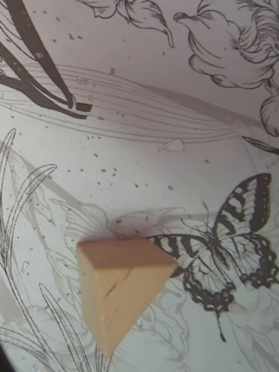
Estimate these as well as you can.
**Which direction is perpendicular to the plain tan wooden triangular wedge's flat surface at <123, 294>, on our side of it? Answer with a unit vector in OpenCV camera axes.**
x=0.42, y=0.23, z=-0.88

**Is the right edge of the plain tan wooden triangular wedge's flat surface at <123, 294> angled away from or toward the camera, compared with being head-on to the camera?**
away

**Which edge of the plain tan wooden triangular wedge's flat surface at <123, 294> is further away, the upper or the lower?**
lower

